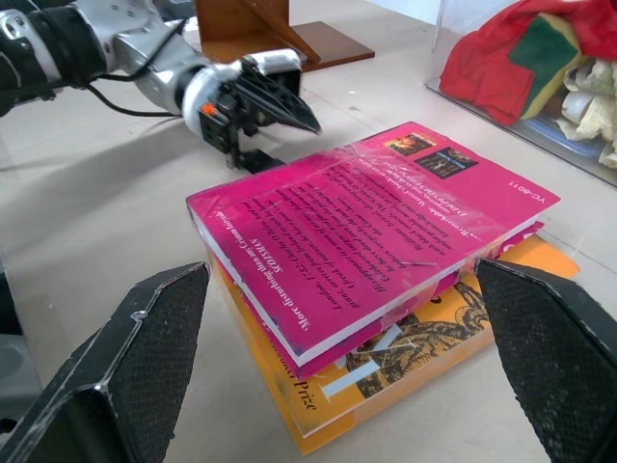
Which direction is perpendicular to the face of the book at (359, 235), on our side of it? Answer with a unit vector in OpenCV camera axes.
[0.01, -0.73, -0.68]
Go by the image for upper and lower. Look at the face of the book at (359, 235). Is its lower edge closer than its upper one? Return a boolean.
true
